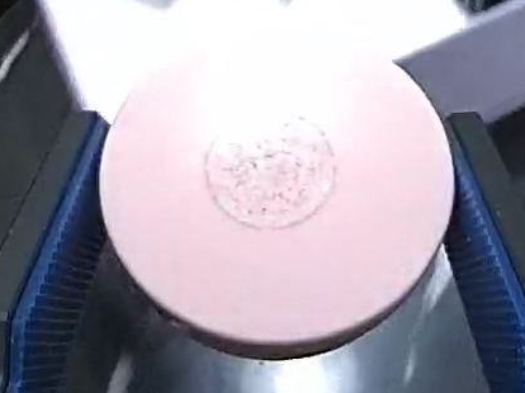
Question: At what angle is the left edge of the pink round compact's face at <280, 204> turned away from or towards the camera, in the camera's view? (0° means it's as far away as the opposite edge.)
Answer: 1 deg away.

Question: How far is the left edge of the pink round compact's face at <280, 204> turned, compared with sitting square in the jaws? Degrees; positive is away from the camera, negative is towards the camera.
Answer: 2

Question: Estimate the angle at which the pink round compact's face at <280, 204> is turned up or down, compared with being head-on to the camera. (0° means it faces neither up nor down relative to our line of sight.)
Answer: 18 deg up.

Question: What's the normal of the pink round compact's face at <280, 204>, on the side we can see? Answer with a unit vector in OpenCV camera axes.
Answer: x=-0.04, y=-0.33, z=-0.94

